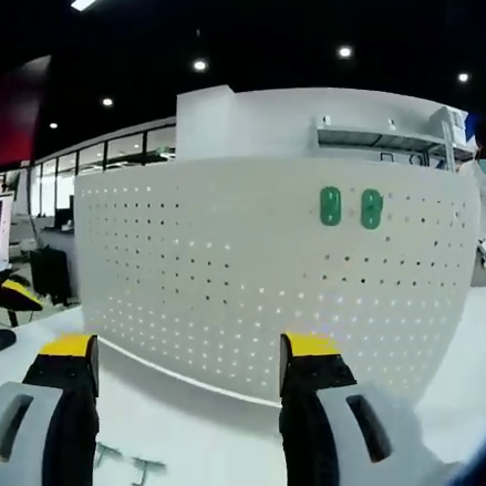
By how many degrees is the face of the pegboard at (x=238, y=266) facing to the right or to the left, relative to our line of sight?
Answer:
to the left by 18 degrees
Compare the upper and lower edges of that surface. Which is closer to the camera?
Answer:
the upper edge
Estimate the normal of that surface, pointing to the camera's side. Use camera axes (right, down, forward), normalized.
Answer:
(-0.28, 0.14, -0.95)
